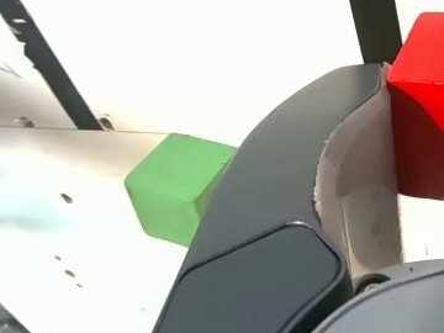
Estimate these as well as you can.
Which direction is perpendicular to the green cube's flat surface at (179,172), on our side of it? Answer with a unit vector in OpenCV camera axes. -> (-0.22, -0.69, -0.69)
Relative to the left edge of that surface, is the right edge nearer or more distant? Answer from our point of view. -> nearer
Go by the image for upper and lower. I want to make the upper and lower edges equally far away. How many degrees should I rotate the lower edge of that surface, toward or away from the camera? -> turn it away from the camera by 45°
